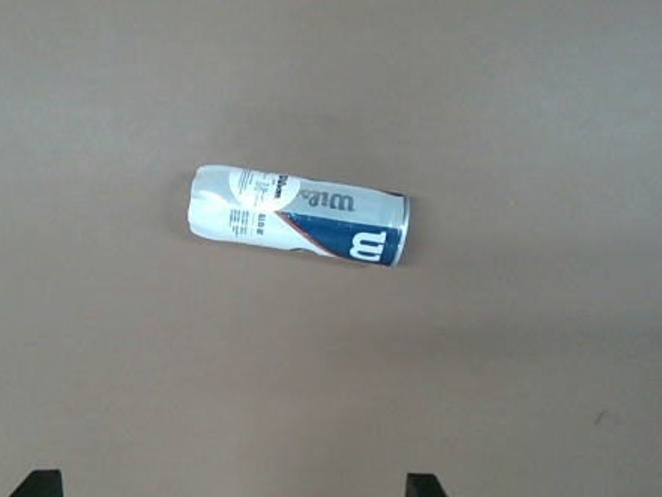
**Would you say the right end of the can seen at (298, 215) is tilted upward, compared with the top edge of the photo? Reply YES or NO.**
NO

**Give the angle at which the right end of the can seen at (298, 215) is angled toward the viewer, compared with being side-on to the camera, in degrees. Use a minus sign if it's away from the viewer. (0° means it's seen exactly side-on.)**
0

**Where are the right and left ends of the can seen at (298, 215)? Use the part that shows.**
(406, 232) and (190, 198)

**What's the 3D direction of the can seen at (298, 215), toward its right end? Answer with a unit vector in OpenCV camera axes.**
x=0.98, y=0.16, z=0.06

